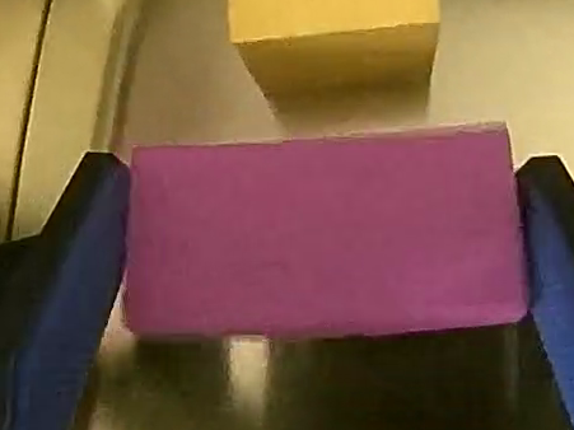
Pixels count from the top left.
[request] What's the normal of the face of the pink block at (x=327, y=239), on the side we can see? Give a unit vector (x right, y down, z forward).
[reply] (-0.11, -0.11, -0.99)
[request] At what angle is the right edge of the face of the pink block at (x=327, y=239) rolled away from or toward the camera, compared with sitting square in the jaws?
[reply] Toward the camera by 5 degrees
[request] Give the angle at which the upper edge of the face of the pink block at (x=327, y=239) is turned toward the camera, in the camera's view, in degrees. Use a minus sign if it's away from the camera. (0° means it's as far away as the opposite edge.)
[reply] -4
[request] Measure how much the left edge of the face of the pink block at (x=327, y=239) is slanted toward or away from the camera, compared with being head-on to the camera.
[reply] Away from the camera by 3 degrees
